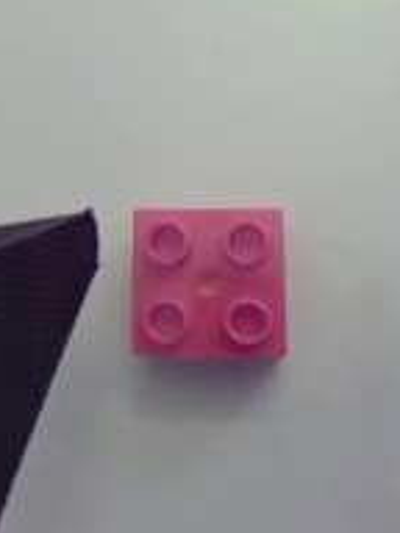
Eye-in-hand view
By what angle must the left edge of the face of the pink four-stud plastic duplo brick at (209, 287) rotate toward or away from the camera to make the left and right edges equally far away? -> Turn it toward the camera by 3 deg.
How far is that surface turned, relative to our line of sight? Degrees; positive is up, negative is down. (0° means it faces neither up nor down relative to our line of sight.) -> 0
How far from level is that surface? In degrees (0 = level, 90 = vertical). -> 4 deg.
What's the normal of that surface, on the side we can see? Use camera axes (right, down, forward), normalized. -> x=-0.06, y=-0.02, z=-1.00
